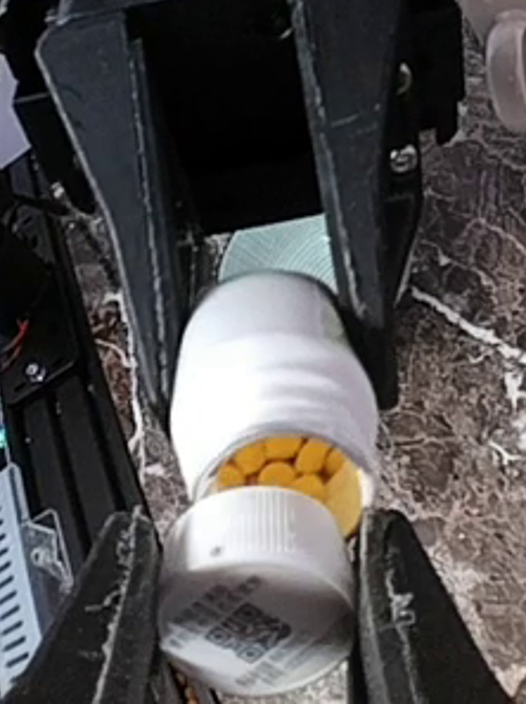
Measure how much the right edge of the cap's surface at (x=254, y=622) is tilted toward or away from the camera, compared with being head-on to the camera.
0 degrees.
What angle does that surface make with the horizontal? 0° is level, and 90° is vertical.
60 degrees.
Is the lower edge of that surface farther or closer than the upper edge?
Farther.
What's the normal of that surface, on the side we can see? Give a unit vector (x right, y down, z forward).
[0.01, 0.37, -0.93]
